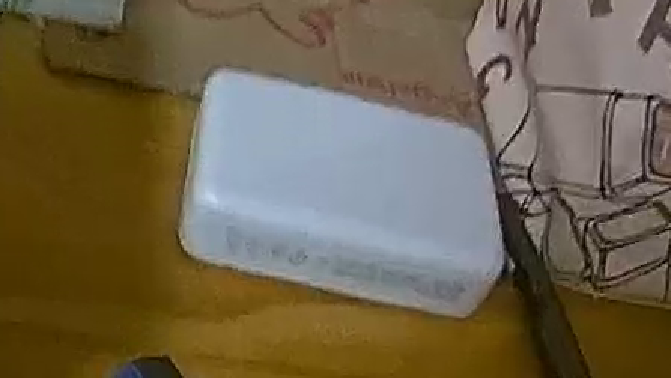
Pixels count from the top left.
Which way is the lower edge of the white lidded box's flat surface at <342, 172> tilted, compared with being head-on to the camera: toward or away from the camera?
Toward
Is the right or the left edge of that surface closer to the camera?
Left
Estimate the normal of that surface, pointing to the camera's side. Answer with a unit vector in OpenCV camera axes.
[0.32, -0.65, -0.69]
